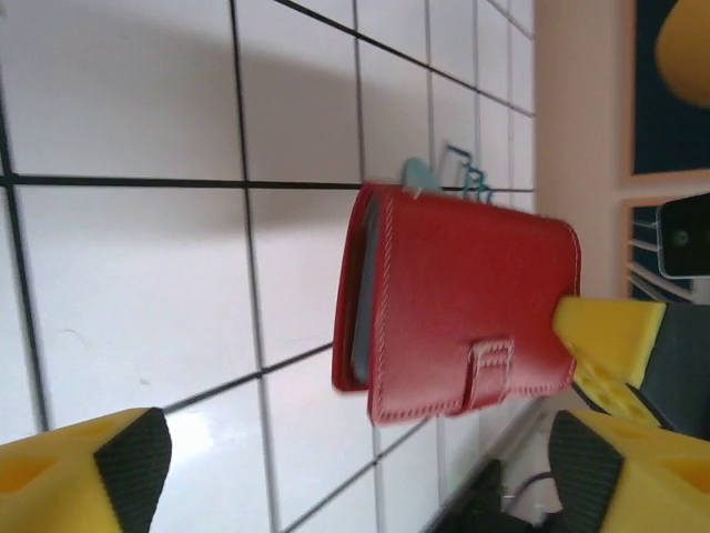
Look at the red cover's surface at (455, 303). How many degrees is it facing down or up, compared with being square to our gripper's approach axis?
24 degrees up
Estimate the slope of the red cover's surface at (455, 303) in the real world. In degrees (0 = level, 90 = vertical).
22 degrees
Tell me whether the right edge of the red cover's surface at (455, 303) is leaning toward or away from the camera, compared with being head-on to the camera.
away
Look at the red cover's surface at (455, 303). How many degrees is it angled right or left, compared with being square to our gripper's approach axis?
33 degrees right
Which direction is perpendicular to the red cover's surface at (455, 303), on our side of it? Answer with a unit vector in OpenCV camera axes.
[0.50, 0.04, -0.86]
